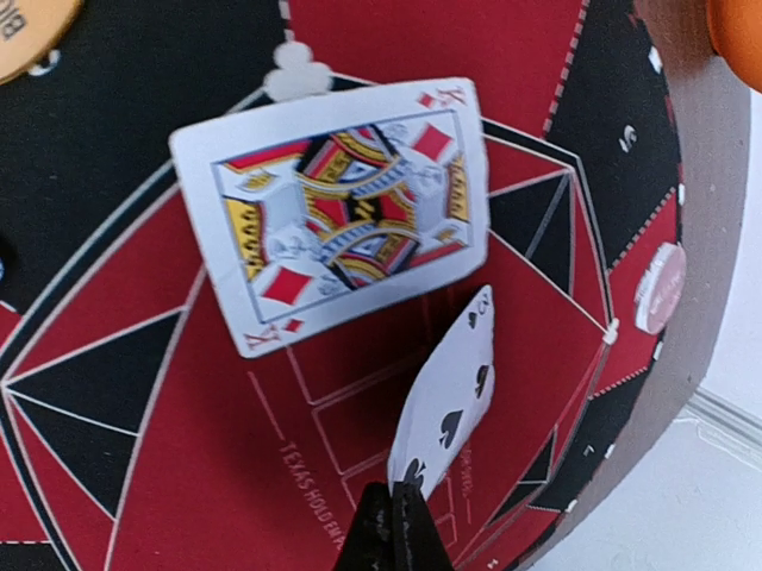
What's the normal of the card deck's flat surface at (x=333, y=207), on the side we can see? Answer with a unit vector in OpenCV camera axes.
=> x=0.47, y=0.33, z=-0.82
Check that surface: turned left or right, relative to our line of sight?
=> right
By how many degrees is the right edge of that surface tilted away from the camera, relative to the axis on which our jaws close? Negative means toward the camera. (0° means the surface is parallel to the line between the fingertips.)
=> 29
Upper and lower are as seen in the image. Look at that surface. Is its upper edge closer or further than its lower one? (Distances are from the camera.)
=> closer
